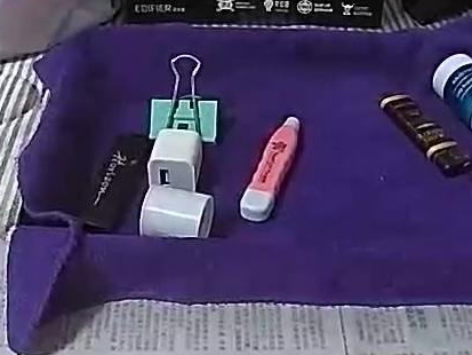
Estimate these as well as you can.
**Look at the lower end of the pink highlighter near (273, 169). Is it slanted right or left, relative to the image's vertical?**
Left

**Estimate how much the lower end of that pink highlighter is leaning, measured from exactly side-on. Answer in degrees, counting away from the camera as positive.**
-48

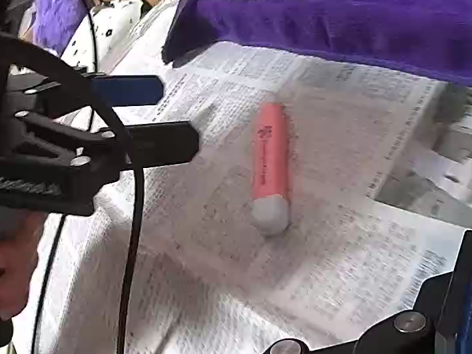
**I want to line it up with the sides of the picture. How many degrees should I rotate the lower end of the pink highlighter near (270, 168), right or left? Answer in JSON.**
{"turn": "right", "degrees": 1}

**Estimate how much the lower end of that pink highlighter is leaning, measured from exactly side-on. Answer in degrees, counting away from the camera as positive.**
-40

